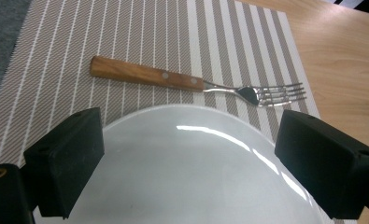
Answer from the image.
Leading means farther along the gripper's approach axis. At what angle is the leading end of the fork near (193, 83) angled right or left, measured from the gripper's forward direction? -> Right by 74°
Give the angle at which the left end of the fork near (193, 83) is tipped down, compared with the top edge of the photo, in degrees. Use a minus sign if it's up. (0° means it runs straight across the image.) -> -10
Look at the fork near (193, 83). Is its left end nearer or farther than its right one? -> Nearer
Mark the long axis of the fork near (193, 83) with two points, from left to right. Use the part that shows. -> (90, 65) and (304, 103)
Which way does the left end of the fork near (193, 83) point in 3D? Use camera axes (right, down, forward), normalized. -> (-0.92, -0.11, -0.38)
